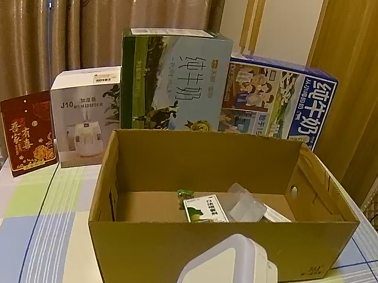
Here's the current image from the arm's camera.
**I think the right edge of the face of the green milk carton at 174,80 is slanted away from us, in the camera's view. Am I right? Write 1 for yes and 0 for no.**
1

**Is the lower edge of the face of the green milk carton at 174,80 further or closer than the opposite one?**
further

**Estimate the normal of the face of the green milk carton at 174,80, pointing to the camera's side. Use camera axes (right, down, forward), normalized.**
x=0.22, y=0.50, z=-0.84

